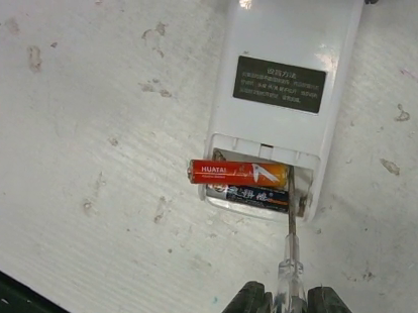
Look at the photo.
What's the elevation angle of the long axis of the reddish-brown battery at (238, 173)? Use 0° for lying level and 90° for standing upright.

12 degrees

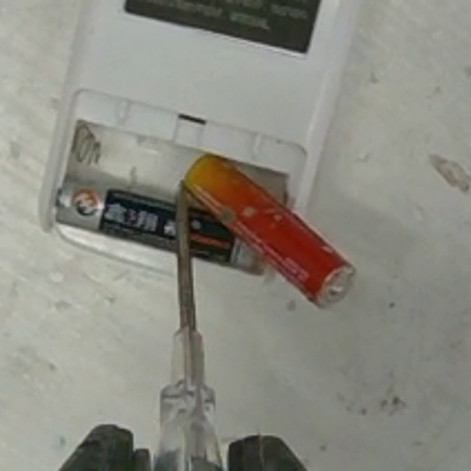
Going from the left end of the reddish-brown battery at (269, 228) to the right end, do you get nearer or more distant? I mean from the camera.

nearer

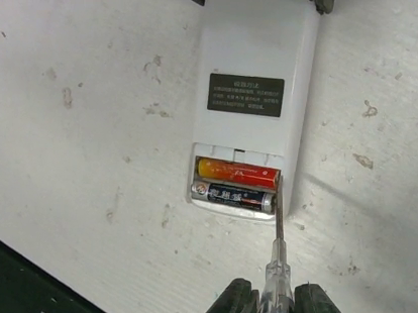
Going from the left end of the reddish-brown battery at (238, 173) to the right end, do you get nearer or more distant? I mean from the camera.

nearer

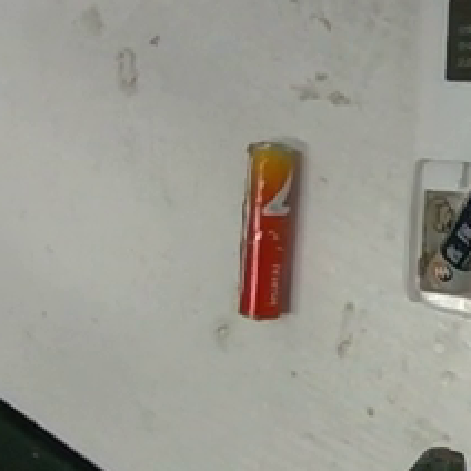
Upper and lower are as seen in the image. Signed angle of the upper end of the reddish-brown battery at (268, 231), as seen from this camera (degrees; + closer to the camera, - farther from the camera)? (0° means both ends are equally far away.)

6

